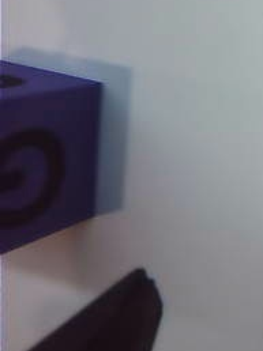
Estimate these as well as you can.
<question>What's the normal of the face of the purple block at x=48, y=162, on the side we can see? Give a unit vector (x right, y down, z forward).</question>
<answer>[0.76, 0.23, -0.61]</answer>
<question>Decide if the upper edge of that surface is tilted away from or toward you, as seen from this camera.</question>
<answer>Toward me.</answer>
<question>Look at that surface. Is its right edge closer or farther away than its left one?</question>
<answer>Farther away.</answer>
